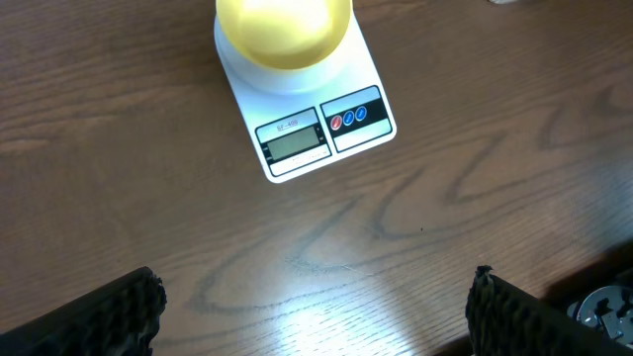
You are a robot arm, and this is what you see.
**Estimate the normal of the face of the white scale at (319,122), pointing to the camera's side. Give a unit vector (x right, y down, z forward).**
x=0.14, y=0.04, z=-0.99

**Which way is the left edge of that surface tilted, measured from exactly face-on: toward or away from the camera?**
Toward.

